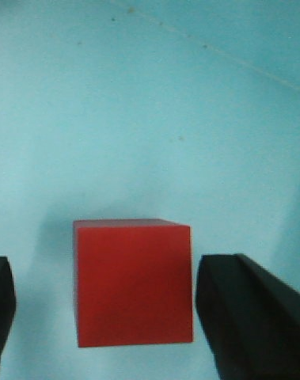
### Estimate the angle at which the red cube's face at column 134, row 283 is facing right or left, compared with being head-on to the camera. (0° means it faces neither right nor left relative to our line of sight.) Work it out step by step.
Normal (right, down, forward): x=0.21, y=-0.07, z=-0.97
Result: right by 10°

